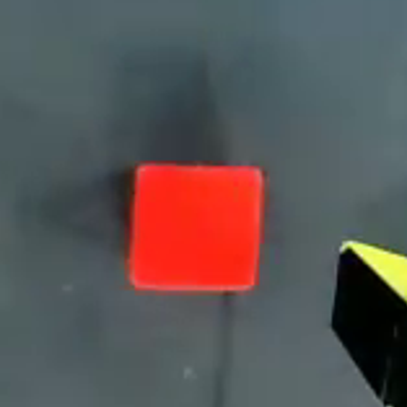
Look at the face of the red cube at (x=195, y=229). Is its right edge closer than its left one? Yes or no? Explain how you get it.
Normal (right, down, forward): x=0.17, y=0.08, z=-0.98
Result: No
